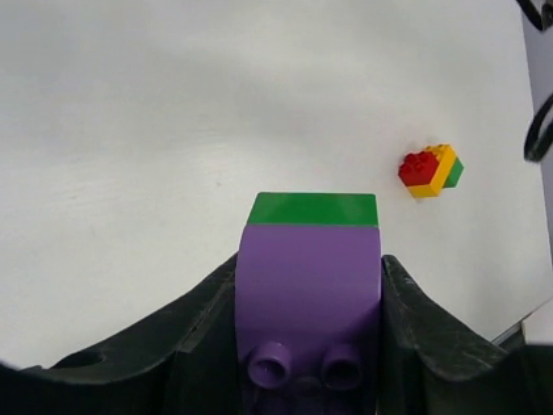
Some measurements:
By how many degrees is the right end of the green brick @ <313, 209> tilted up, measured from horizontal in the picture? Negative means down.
0
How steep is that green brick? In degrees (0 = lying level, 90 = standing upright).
41 deg
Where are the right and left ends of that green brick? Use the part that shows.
<377, 209> and <248, 209>
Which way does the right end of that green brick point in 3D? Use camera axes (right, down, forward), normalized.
x=1.00, y=0.00, z=-0.05
